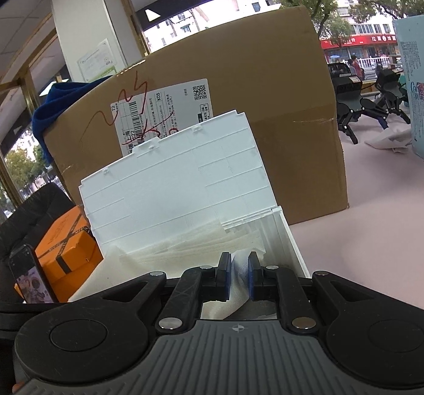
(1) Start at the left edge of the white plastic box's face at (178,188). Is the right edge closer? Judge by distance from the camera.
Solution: yep
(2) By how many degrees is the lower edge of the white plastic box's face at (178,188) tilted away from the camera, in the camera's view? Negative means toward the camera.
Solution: 4
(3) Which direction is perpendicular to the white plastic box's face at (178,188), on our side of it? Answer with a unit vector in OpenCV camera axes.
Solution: [-0.21, 0.10, -0.97]
